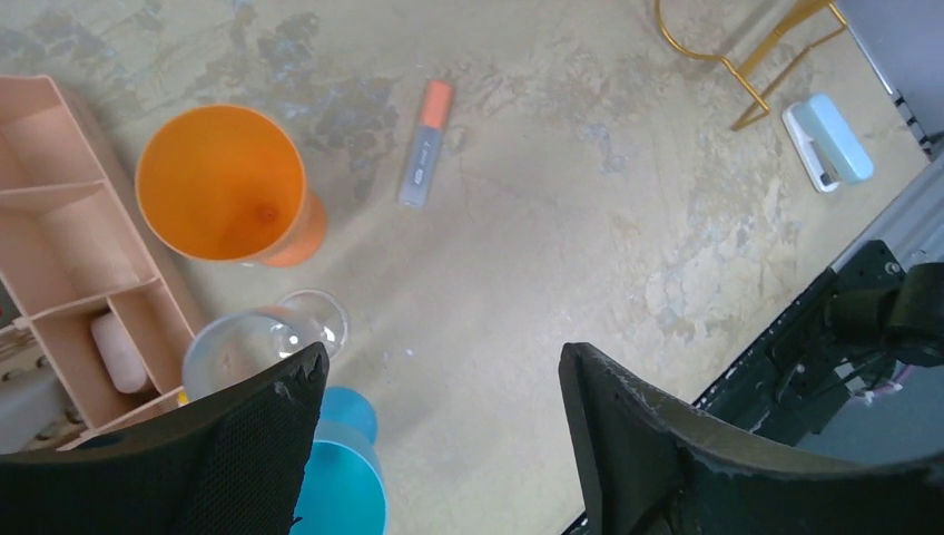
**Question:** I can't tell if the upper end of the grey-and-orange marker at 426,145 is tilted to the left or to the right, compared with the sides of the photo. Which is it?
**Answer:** Right

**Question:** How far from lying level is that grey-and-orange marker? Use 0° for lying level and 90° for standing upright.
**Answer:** 3 degrees

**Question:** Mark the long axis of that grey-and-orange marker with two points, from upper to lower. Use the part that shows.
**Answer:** 442,81 and 411,206

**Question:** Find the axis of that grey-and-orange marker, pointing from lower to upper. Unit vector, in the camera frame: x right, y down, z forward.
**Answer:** x=0.24, y=-0.97, z=0.04

